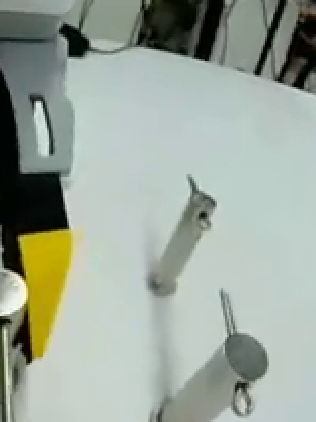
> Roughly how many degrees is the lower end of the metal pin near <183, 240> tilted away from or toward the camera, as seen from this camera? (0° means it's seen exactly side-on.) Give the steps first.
Ends: lower <155, 294>; upper <209, 186>
Axis, upper to lower (right, down, forward): (-0.32, 0.74, 0.59)
Result: away by 39°
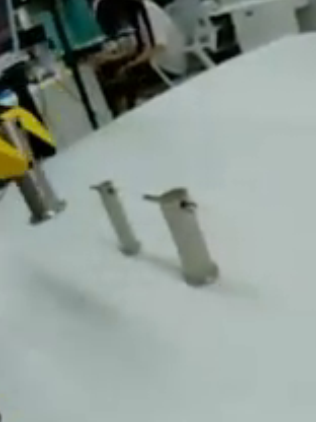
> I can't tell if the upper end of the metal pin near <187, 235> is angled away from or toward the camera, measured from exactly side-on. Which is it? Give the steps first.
Ends: upper <170, 187>; lower <204, 284>
Axis, lower to upper (right, down, forward): (-0.32, -0.85, -0.42)
Result: toward
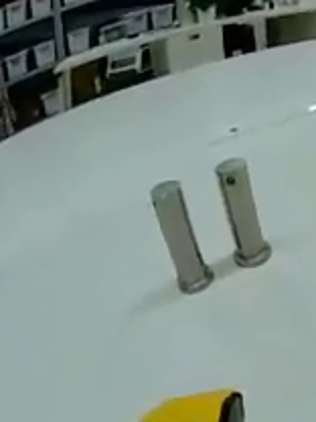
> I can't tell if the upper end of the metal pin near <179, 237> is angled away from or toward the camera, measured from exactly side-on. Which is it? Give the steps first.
Ends: upper <164, 182>; lower <198, 291>
Axis, lower to upper (right, down, forward): (-0.29, -0.88, -0.38)
Result: toward
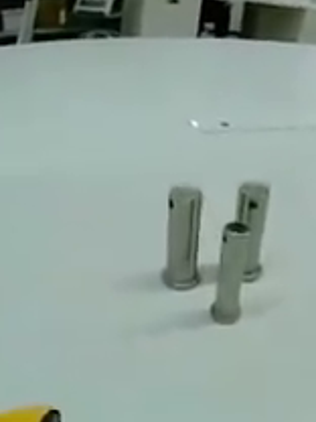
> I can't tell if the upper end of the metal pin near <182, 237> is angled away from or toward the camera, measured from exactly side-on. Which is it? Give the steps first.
Ends: upper <185, 185>; lower <181, 289>
Axis, lower to upper (right, down, forward): (0.01, -0.85, -0.53)
Result: toward
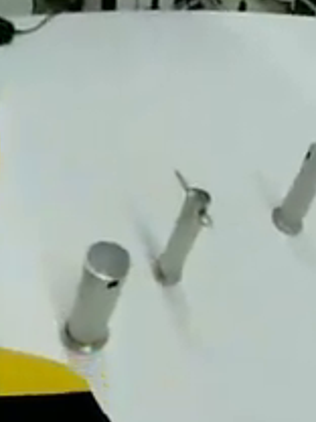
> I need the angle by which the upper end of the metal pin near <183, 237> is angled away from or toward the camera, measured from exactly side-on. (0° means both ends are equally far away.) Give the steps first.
Ends: upper <203, 190>; lower <160, 283>
Axis, lower to upper (right, down, forward): (0.25, -0.68, -0.69)
Result: toward by 46°
